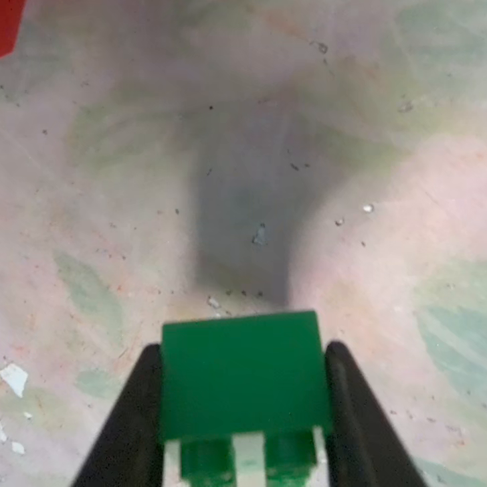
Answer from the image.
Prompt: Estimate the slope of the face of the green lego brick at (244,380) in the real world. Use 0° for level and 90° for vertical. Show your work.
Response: Normal (right, down, forward): x=-0.01, y=-0.36, z=-0.93
Up: x=-0.23, y=0.60, z=-0.77
Result: 60 degrees

